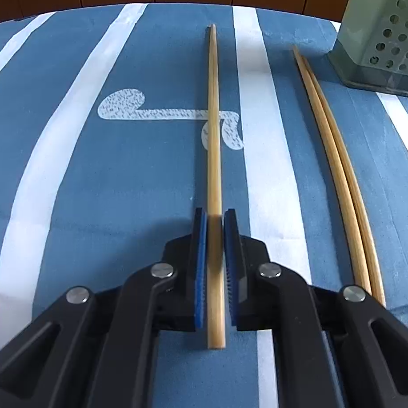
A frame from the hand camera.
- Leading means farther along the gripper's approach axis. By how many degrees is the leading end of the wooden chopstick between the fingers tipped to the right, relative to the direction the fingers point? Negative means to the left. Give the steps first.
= Ends: upper <212, 24>; lower <215, 348>
Axis, lower to upper (right, down, forward): x=0.01, y=-0.88, z=0.48
Fingers: x=0.03, y=-0.44, z=0.90
Result: 0
